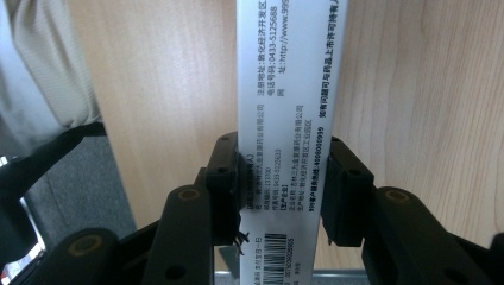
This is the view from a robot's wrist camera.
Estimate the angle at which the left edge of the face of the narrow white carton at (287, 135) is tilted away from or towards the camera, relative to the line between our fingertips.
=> Away by 2 deg
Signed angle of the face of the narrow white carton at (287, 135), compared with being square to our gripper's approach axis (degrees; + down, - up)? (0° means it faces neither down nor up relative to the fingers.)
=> 3
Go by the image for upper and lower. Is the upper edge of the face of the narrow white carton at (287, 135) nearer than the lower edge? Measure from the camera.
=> Yes
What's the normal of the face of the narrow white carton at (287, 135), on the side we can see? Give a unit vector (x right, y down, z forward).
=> [-0.04, 0.35, -0.94]
